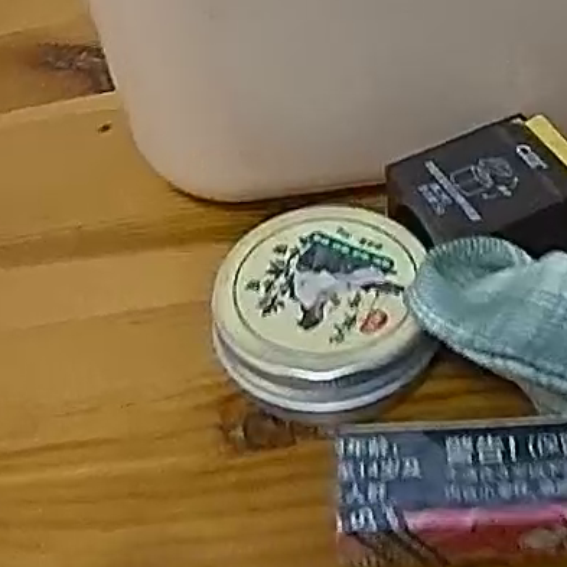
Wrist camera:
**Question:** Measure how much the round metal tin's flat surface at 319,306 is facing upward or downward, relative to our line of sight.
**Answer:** Up by 40°.

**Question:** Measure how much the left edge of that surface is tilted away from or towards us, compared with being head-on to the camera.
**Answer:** Away by 7°.

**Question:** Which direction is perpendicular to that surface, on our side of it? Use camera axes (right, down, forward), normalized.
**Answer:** x=-0.11, y=-0.66, z=-0.74

